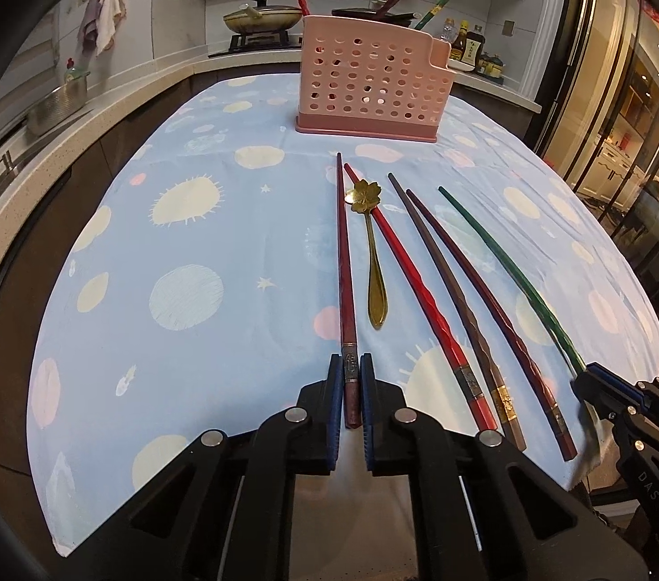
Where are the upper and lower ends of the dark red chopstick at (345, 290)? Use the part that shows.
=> (338, 152) and (354, 428)
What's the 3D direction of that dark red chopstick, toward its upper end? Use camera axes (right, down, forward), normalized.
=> (-0.01, -0.81, 0.59)
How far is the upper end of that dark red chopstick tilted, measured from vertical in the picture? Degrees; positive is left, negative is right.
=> 3
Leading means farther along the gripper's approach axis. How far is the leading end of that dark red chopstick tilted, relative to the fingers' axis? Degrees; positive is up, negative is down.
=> 38
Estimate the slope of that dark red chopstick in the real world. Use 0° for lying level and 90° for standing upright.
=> 1°
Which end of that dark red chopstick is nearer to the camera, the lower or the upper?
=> the lower end
